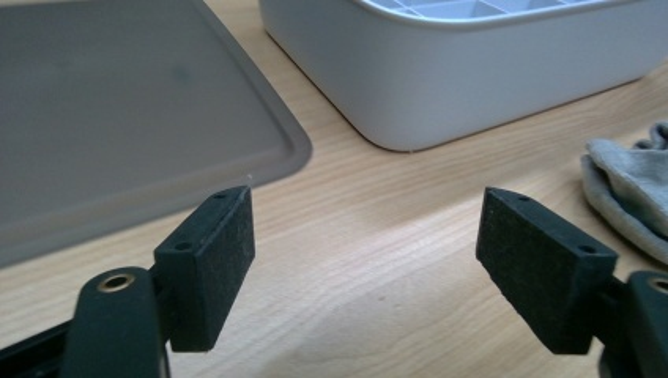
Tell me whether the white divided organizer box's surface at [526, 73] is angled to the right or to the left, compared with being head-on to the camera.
To the right
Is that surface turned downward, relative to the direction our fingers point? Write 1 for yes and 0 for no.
1
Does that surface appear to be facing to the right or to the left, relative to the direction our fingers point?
To the right
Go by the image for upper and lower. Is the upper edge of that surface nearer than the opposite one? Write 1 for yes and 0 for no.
1
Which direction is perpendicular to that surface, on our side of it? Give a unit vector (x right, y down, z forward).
x=0.47, y=0.69, z=-0.55
